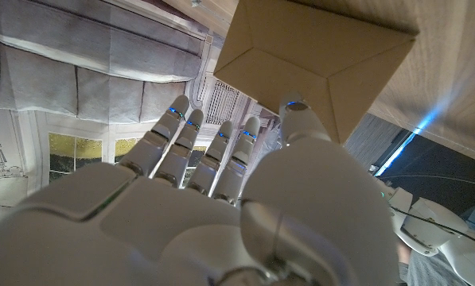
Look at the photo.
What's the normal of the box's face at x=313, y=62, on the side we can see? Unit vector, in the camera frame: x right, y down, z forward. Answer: [-0.41, 0.12, -0.90]
